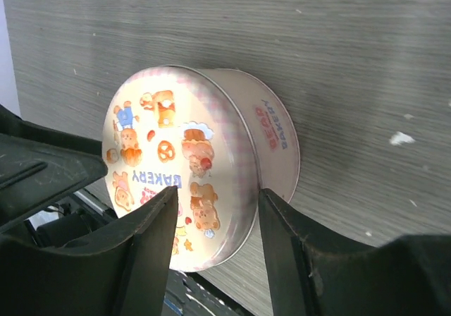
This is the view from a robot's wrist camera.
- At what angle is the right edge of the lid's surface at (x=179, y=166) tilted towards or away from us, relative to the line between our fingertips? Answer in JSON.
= {"direction": "towards", "degrees": 35}
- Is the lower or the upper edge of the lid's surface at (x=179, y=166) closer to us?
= The upper edge.
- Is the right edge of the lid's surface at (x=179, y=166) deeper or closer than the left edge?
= Closer.
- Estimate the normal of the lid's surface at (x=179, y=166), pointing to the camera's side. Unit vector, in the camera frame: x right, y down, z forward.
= [-0.57, 0.16, -0.81]
